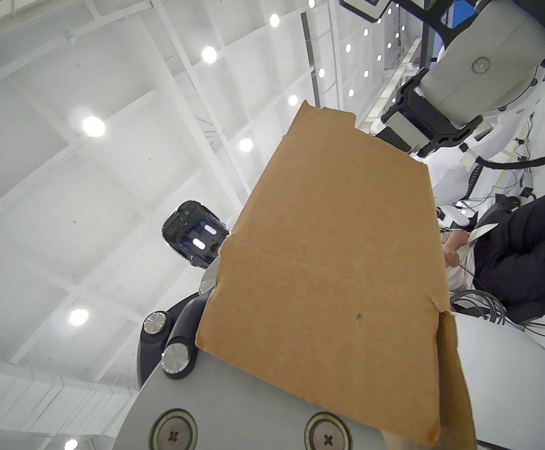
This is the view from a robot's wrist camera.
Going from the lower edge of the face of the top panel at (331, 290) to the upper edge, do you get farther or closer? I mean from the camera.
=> Farther.
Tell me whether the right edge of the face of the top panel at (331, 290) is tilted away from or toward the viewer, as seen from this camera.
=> Away.
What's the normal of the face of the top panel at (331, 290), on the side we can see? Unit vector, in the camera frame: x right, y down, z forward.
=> [0.09, -0.56, -0.83]
